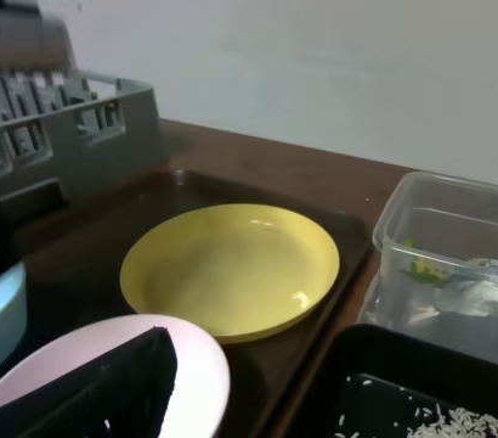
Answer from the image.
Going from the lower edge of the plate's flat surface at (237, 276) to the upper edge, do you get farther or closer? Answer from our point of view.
Farther
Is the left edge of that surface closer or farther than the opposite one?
Farther
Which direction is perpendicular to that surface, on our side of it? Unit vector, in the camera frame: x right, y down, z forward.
[-0.08, -0.83, -0.54]
